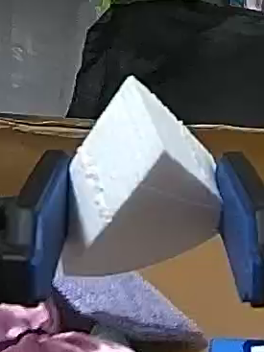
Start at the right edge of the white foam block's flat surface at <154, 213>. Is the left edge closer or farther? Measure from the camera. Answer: Closer.
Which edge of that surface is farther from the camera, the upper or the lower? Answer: Lower.
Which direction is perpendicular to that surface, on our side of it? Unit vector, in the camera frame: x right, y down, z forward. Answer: (0.29, 0.63, -0.72)
